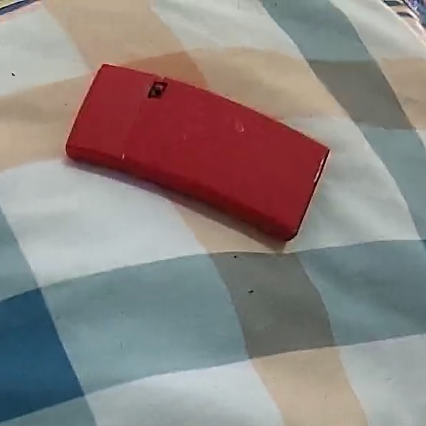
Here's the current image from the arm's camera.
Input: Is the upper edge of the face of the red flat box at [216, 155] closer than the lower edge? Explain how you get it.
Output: Normal (right, down, forward): x=0.20, y=-0.36, z=-0.91
Result: no
